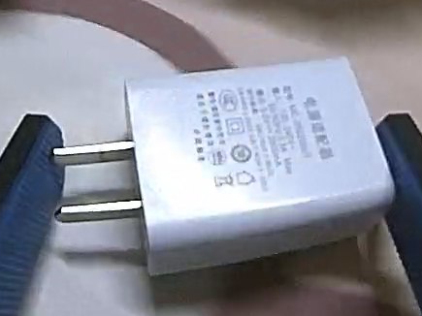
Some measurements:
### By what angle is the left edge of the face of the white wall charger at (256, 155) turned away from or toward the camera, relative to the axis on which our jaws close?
toward by 1°

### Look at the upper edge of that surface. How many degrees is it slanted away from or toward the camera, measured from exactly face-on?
away by 25°

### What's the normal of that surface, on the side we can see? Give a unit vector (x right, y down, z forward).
[0.03, -0.42, -0.91]

